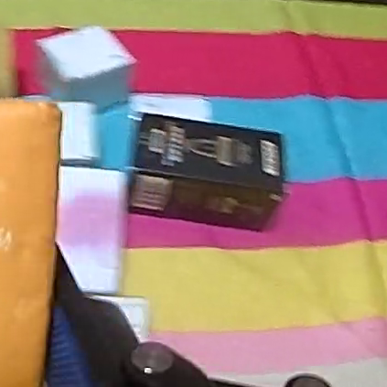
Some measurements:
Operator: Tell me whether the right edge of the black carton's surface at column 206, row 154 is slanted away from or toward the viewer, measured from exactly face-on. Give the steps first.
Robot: Normal (right, down, forward): (0.20, -0.49, -0.85)
Result: away
